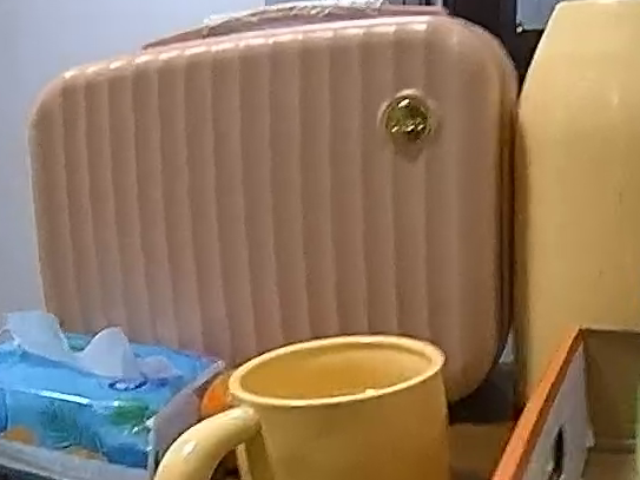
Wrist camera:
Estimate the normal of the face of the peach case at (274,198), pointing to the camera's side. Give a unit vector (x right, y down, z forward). x=-0.30, y=0.15, z=-0.94
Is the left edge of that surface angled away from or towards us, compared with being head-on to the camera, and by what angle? 20° away
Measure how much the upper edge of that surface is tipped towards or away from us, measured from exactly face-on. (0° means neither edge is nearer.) 7° towards
